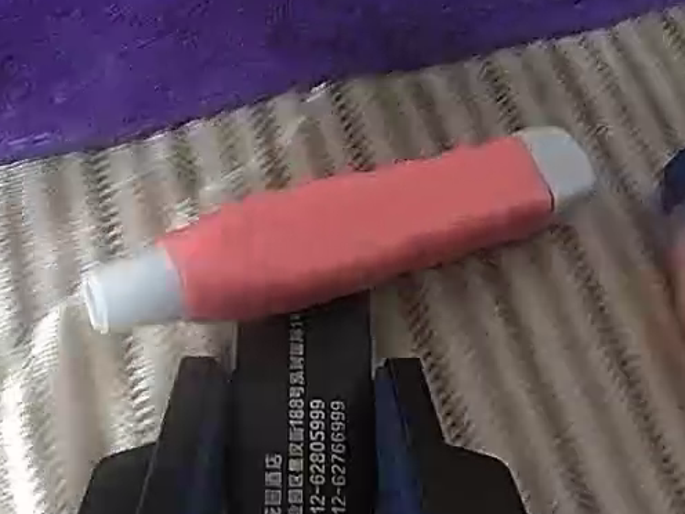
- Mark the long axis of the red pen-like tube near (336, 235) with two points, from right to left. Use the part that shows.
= (589, 157) and (82, 309)
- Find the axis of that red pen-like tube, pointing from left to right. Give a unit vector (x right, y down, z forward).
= (0.87, -0.27, 0.41)
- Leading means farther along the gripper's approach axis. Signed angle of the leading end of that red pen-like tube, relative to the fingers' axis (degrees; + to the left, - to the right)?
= -65
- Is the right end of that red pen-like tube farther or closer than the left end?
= Farther
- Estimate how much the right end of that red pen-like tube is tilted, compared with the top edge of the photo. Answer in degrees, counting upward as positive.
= 17
